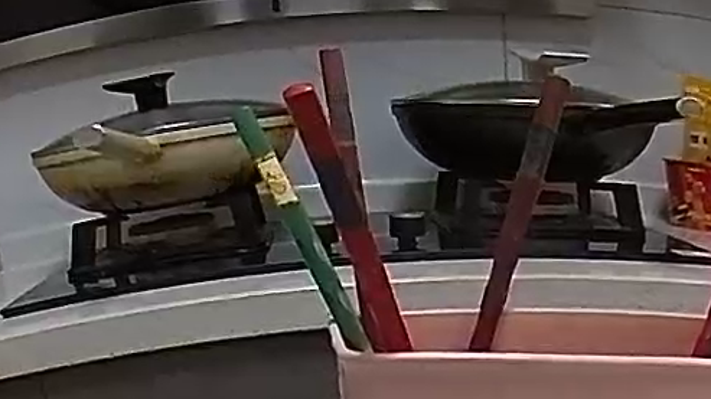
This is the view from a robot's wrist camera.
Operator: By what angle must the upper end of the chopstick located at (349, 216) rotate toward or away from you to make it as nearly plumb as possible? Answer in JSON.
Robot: {"turn": "away", "degrees": 21}
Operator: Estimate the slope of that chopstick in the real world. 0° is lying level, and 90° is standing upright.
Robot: 66°
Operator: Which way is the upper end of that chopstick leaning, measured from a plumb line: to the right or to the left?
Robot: Left
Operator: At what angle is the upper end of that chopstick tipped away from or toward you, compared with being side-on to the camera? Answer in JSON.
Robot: {"direction": "toward", "degrees": 27}
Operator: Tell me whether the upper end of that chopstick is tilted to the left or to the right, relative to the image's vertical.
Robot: Left
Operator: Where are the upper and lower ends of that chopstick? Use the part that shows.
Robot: (299, 82) and (396, 353)
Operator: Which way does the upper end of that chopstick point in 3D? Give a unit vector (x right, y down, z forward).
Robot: x=-0.28, y=-0.86, z=-0.43
